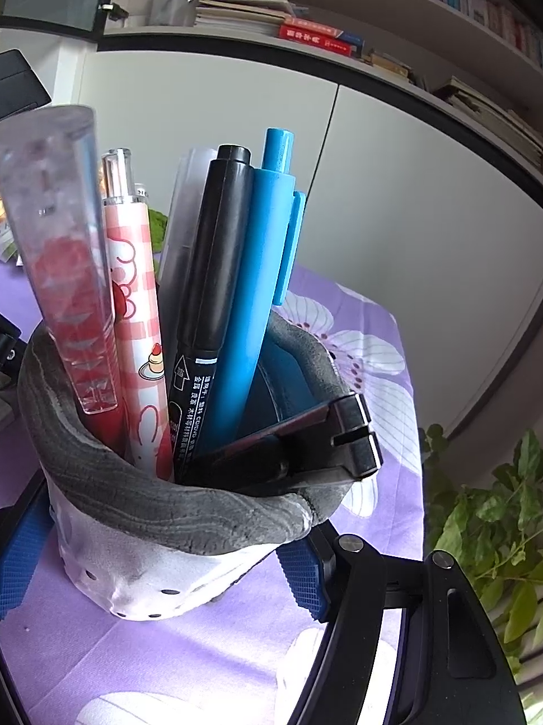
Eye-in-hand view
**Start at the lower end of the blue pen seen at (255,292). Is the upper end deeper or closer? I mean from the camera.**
closer

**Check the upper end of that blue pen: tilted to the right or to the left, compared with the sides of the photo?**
right

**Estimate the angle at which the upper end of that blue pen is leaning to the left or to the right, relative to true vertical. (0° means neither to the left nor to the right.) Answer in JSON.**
{"direction": "left", "degrees": 6}

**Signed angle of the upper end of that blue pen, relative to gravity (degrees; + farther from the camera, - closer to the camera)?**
11

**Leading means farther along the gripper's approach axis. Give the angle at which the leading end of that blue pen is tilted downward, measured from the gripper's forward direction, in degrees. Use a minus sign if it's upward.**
75

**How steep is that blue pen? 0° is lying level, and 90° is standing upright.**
77°

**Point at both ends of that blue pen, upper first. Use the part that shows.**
(286,130) and (212,455)

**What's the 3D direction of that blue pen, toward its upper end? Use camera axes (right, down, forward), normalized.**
[0.27, -0.88, -0.38]

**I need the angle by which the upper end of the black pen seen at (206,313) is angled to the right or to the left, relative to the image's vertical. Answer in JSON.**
{"direction": "right", "degrees": 10}

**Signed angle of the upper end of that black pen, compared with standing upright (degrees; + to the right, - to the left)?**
-6

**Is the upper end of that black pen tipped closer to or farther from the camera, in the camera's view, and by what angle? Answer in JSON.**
{"direction": "closer", "degrees": 17}

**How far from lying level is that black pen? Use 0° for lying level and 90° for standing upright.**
73°

